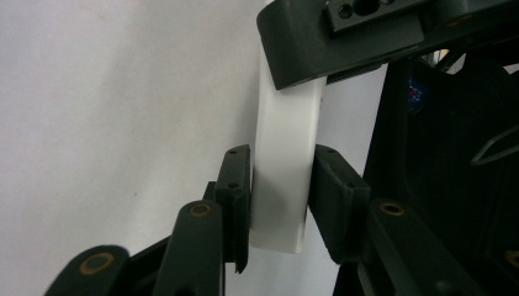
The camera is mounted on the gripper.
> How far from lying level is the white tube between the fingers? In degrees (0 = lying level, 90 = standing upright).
17 degrees
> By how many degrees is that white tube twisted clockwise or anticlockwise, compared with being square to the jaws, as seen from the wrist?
7 degrees clockwise
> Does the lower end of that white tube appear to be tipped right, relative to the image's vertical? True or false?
False
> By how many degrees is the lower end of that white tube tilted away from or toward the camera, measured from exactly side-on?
17 degrees away
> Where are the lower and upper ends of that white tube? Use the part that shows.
[271, 249] and [300, 53]
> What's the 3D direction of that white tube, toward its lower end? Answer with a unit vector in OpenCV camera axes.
(-0.12, 0.96, 0.25)
